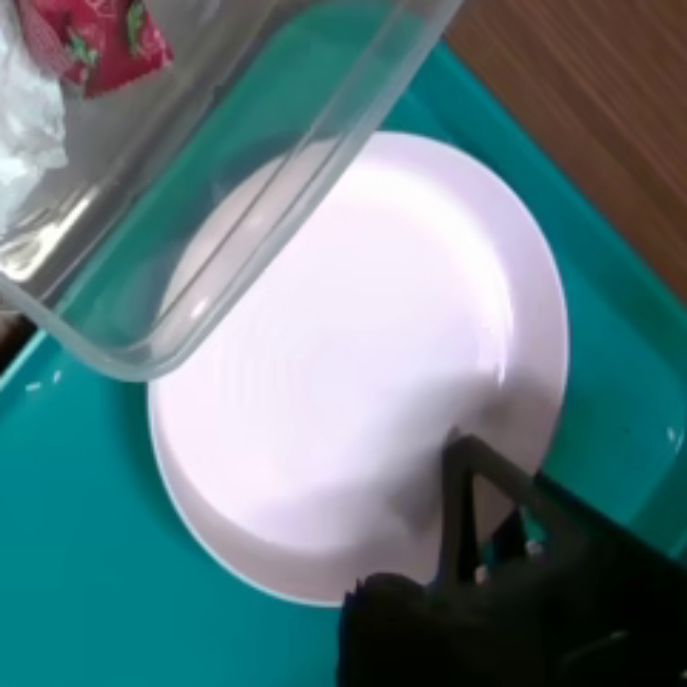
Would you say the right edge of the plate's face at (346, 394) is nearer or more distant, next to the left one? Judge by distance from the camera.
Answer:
more distant
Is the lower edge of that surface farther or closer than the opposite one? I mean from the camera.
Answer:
farther
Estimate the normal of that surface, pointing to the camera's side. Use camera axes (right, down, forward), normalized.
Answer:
(0.59, 0.17, -0.79)
